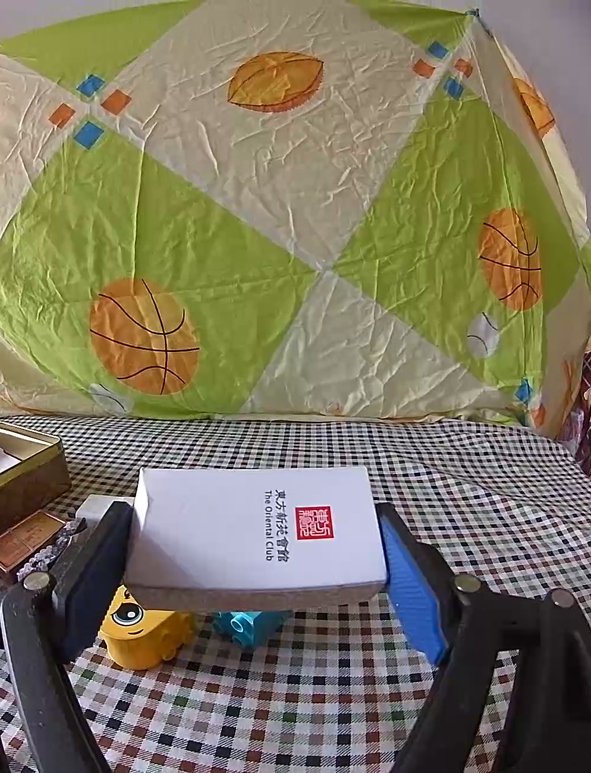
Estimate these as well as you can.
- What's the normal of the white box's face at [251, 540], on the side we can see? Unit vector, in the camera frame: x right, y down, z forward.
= [0.08, -0.72, -0.69]
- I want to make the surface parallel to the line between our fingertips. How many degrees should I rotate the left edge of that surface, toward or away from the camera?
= Turn it 1 deg toward the camera.
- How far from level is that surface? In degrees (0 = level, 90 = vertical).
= 29 deg.
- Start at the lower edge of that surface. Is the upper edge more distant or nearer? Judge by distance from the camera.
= More distant.
